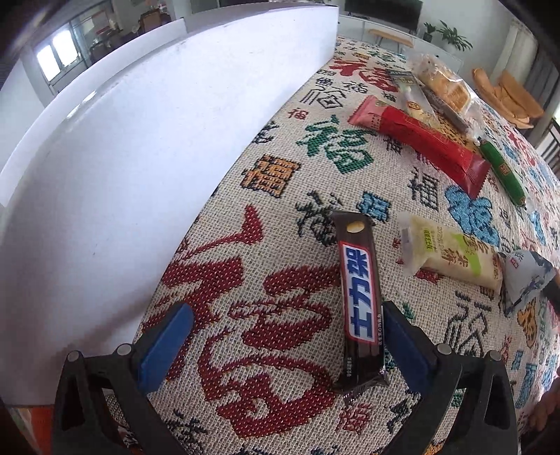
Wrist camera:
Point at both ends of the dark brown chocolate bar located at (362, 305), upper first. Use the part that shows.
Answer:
(349, 209) and (364, 401)
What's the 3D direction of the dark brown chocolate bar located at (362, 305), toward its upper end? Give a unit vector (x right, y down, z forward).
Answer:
x=-0.01, y=-0.90, z=0.44
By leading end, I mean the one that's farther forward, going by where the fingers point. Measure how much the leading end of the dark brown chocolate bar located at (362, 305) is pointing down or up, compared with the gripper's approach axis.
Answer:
52° up.
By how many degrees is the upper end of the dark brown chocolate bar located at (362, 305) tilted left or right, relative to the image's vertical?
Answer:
4° left.
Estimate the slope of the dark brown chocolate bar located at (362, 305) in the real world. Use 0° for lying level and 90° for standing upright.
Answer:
0°.
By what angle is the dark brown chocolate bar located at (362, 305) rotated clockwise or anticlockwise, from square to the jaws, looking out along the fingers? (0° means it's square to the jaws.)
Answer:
1° anticlockwise.
